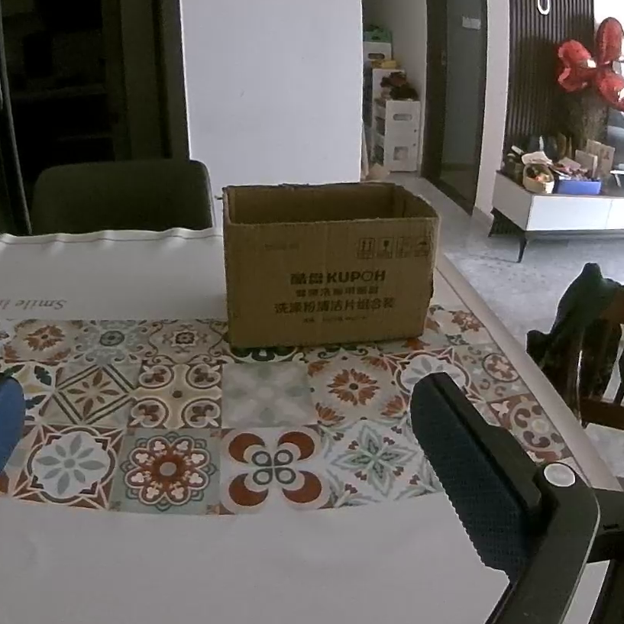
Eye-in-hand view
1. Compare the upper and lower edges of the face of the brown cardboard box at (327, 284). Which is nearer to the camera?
Upper.
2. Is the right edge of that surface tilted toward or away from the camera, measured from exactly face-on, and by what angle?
Away by 12 degrees.
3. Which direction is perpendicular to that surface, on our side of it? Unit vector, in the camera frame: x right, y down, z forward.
[0.15, 0.52, -0.84]
